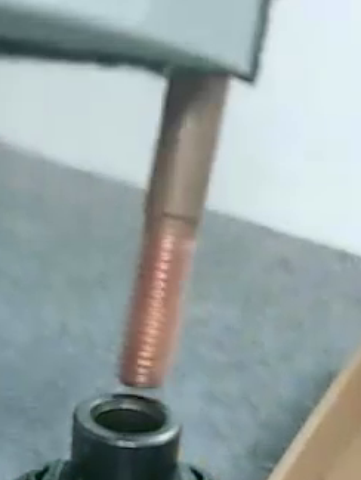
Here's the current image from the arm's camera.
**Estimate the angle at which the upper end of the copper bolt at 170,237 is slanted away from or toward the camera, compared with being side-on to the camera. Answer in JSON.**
{"direction": "away", "degrees": 2}

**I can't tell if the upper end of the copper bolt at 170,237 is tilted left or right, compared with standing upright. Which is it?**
Right.

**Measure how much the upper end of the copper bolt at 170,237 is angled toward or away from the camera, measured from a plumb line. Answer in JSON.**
{"direction": "away", "degrees": 27}

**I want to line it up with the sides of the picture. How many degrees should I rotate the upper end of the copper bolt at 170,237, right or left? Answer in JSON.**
{"turn": "left", "degrees": 11}

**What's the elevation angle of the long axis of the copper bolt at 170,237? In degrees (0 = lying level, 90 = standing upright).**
61°.

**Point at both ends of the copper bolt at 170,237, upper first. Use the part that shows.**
202,72 and 141,388

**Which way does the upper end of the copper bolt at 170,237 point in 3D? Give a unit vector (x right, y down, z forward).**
x=0.19, y=-0.98, z=0.04

